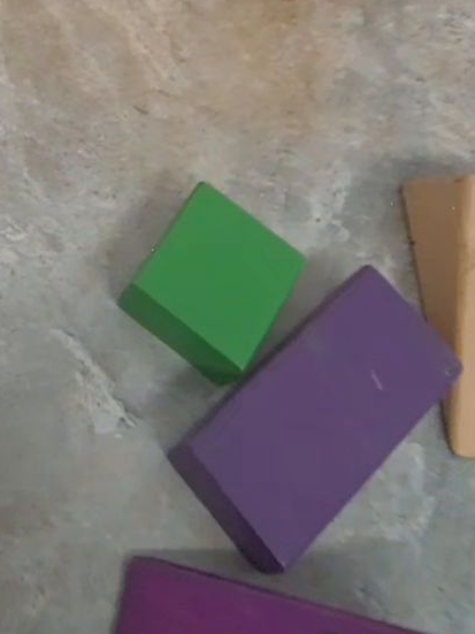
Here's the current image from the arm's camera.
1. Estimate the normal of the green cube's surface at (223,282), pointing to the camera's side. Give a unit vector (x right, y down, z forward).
[0.35, -0.26, -0.90]
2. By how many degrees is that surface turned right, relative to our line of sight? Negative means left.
20
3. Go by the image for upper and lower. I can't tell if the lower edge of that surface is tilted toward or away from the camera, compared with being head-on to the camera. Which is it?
toward
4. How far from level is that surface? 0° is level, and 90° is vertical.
2°
